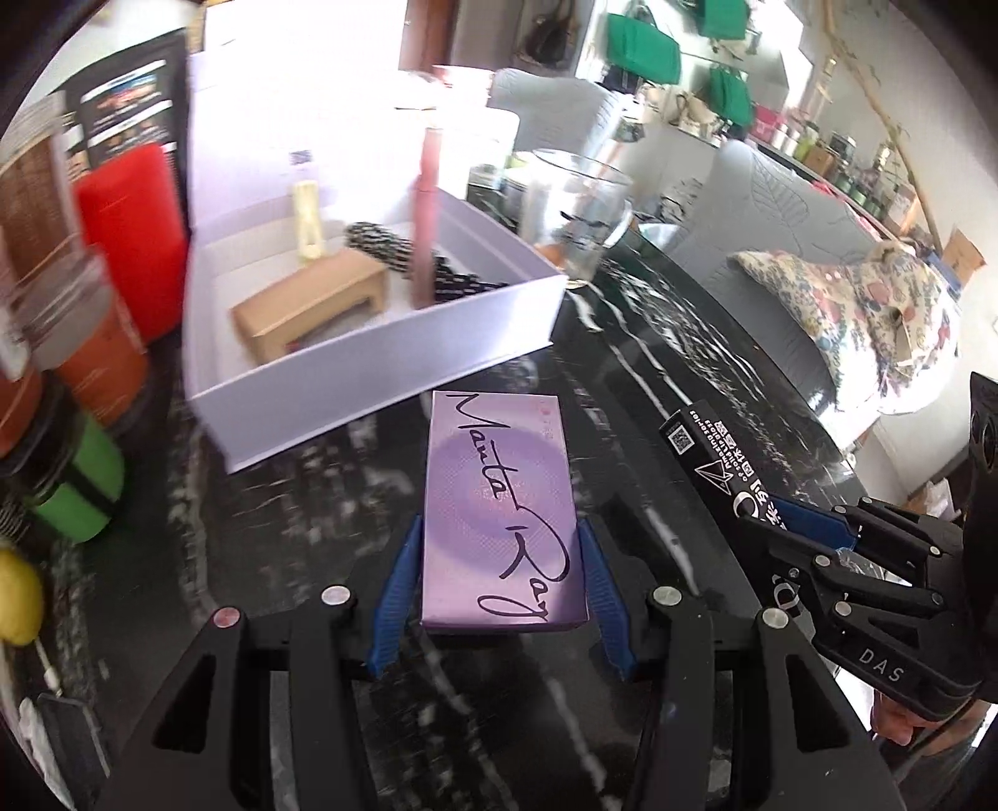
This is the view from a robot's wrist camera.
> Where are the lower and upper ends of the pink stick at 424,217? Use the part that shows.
420,308 and 432,128
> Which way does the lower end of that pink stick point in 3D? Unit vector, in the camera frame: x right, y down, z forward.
x=-0.16, y=0.63, z=0.76
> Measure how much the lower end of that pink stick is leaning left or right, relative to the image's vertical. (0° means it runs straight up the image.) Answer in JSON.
{"direction": "left", "degrees": 4}
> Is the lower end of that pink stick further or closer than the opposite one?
Further
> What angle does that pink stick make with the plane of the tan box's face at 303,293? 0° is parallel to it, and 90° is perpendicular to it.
88 deg
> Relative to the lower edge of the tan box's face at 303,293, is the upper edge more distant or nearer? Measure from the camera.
More distant
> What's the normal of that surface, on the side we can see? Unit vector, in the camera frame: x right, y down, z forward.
x=0.18, y=-0.62, z=-0.76
